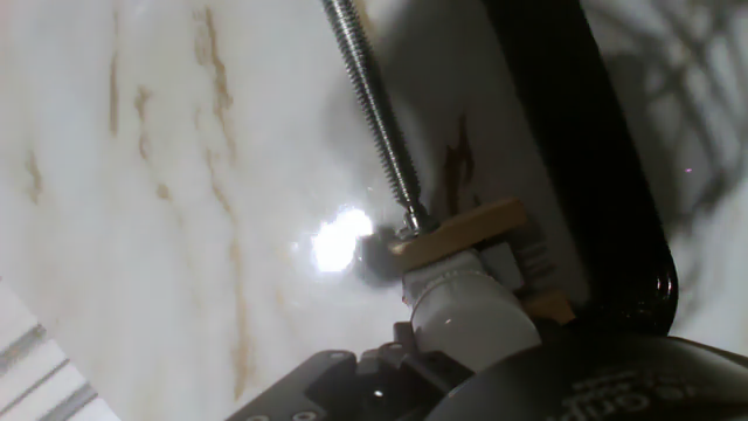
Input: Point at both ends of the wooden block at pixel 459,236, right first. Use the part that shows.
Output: 524,209 and 396,263
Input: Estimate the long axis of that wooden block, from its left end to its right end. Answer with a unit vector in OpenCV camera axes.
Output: x=0.89, y=-0.34, z=0.29
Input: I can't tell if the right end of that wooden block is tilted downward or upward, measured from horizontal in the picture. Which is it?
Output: Upward
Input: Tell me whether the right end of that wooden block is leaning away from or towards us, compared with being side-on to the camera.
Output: Away from us
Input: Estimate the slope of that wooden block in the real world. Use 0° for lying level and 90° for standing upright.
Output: 20°
